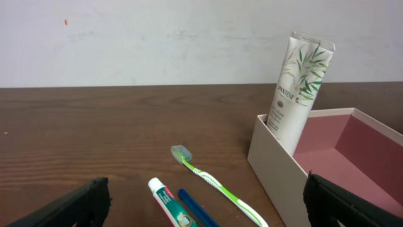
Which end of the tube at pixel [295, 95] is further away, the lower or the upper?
Lower

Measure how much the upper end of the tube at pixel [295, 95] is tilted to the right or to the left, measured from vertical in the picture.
16° right

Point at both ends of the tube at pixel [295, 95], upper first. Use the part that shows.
[313, 33] and [279, 151]

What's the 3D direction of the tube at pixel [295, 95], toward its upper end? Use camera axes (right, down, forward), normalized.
[0.10, -0.92, -0.38]

